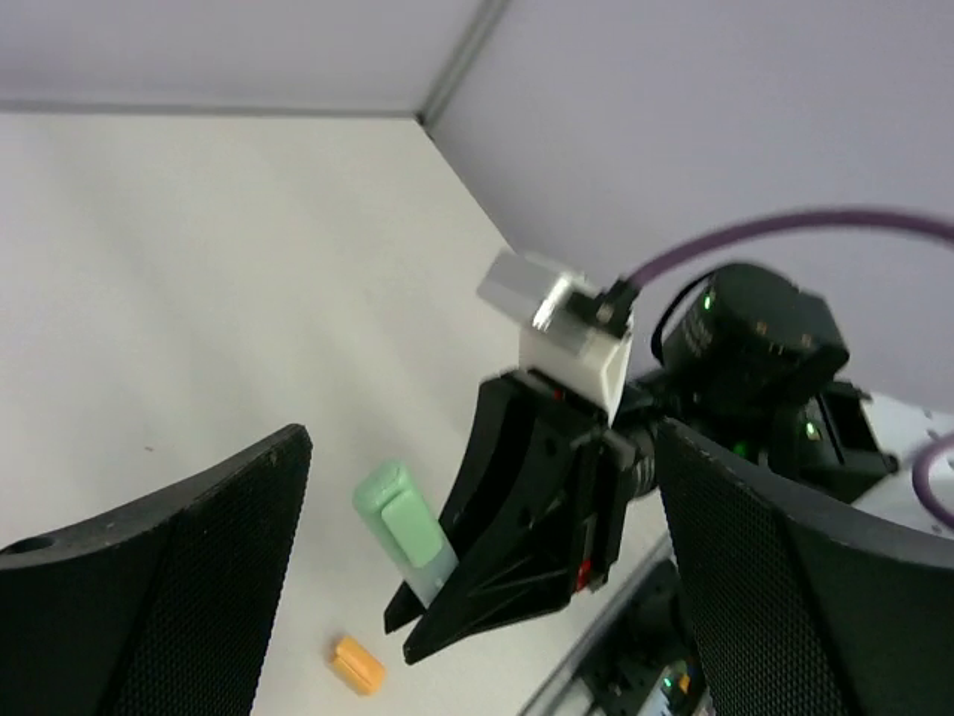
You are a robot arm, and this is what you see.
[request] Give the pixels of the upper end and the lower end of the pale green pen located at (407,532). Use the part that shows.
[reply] (368,474) and (447,592)
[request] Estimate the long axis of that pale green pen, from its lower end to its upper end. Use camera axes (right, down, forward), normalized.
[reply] (-0.30, -0.74, -0.60)
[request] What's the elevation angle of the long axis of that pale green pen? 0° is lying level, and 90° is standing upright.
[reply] 39°
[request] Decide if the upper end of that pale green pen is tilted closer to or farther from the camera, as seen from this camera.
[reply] closer
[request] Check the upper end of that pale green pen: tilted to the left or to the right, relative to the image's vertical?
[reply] left
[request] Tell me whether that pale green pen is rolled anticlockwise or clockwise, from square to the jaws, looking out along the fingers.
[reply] anticlockwise
